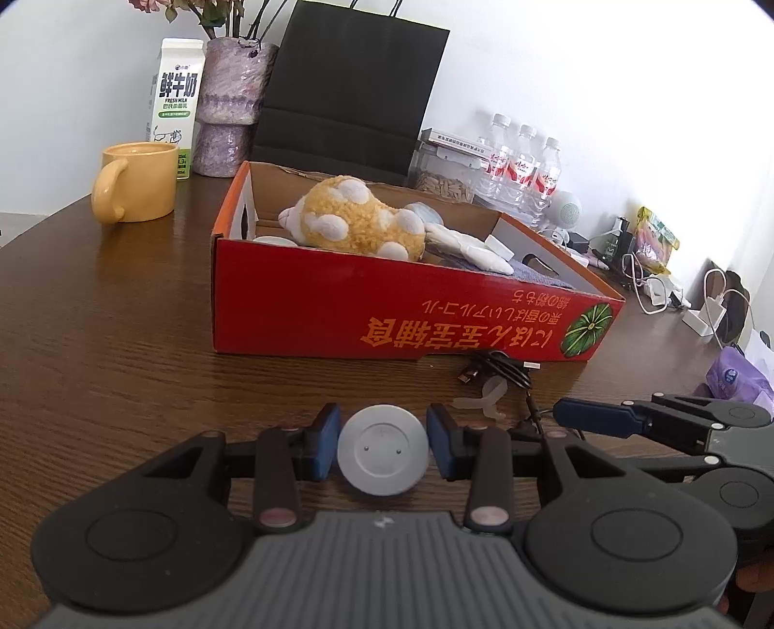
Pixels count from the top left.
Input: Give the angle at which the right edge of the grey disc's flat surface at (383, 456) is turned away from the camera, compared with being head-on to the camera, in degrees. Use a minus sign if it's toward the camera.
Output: -2
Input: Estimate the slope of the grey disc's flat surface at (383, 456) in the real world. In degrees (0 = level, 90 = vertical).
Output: 50 degrees.
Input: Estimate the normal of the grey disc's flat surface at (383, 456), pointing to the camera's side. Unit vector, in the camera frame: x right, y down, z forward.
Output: [-0.02, -0.20, -0.98]
